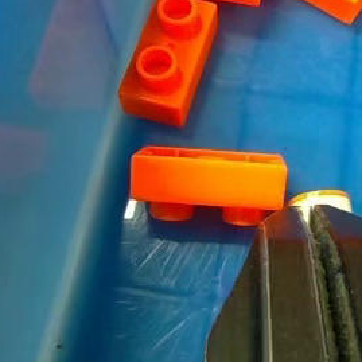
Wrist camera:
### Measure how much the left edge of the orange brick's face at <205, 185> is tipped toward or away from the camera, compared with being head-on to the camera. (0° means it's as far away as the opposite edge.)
2° away from the camera.

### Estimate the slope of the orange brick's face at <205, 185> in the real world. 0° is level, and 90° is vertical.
27°.

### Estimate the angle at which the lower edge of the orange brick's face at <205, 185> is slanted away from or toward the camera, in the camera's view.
6° away from the camera.

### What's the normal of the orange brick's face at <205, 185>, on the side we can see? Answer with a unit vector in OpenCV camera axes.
[-0.08, 0.09, -0.99]

